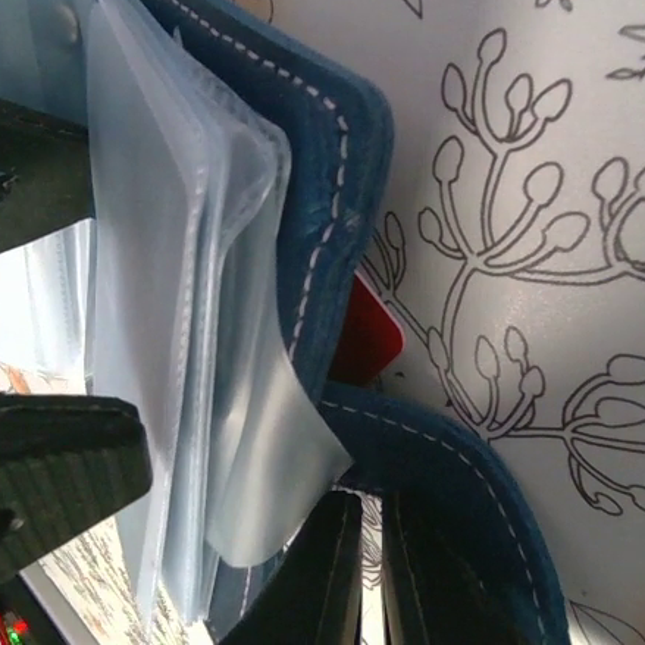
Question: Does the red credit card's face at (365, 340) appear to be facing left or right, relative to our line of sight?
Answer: Left

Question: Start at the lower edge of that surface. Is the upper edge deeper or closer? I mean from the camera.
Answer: Closer

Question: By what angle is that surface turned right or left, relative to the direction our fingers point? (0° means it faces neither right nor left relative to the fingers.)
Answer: 37° left

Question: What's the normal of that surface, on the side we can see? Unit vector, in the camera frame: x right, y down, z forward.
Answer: (-0.68, 0.36, -0.64)

